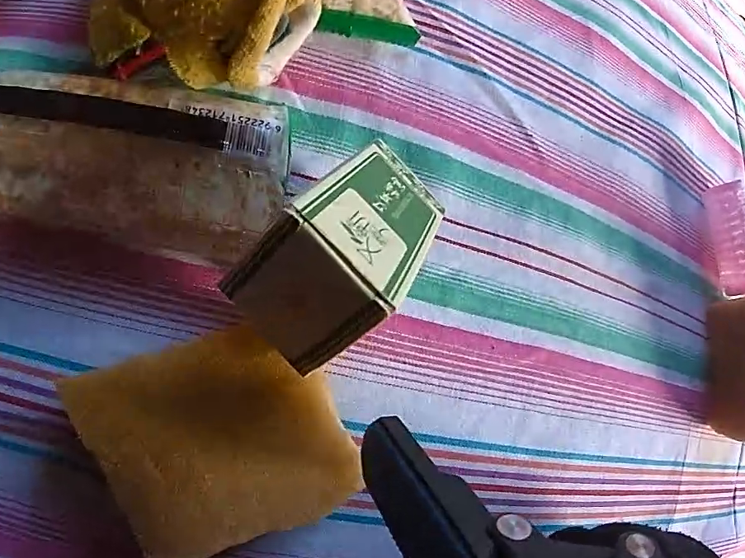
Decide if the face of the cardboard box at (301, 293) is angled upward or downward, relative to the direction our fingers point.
downward
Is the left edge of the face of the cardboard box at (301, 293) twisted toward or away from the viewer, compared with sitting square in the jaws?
away from the viewer
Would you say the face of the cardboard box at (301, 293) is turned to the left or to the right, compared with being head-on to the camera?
to the left
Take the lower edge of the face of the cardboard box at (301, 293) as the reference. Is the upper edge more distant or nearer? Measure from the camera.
nearer
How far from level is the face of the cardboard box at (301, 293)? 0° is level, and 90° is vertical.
54 degrees
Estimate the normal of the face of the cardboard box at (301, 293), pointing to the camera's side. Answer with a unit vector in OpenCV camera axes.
[-0.26, 0.48, -0.84]
